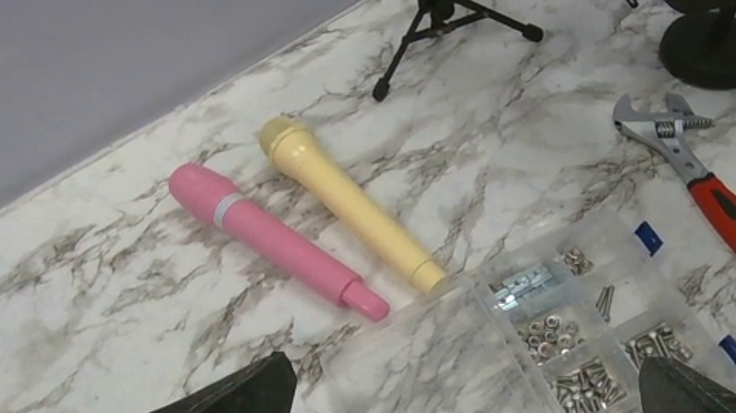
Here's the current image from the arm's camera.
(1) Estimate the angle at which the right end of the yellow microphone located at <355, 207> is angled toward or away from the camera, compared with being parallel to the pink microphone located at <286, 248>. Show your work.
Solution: Ends: right <437, 284>; left <267, 123>
Axis, left to right (right, down, forward): x=0.63, y=0.60, z=-0.49
Other ends: right <386, 316>; left <174, 172>
Other axis, left to right: x=0.76, y=0.48, z=-0.44
Result: toward by 3 deg
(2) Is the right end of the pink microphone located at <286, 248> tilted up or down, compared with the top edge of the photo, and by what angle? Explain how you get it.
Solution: Ends: right <386, 316>; left <174, 172>
Result: down by 34 deg
